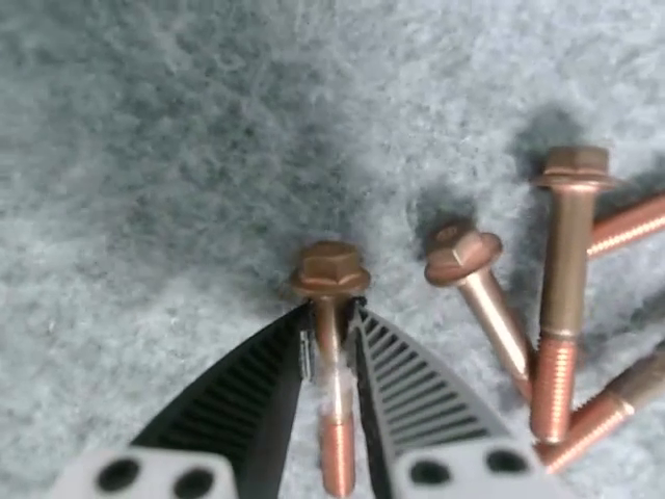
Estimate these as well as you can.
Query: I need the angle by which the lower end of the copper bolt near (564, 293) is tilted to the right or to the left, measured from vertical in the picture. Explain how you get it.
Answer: Ends: lower (550, 443); upper (577, 147)
Result: to the left by 5°
